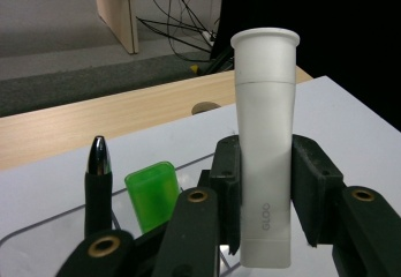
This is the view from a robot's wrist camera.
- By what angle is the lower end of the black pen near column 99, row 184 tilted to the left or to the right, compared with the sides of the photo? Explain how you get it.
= Ends: lower column 98, row 235; upper column 100, row 136
Result: left by 1°
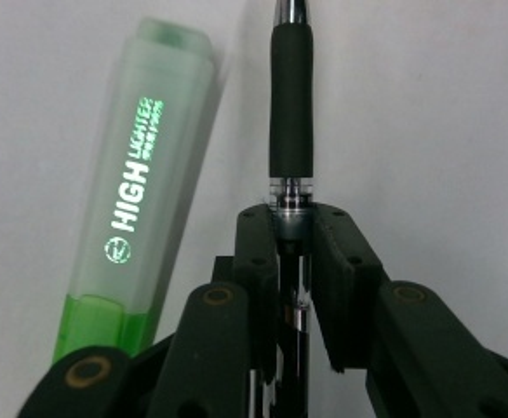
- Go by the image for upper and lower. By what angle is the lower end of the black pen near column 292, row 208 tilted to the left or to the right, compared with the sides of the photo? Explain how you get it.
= Ends: lower column 295, row 417; upper column 289, row 0
Result: right by 1°
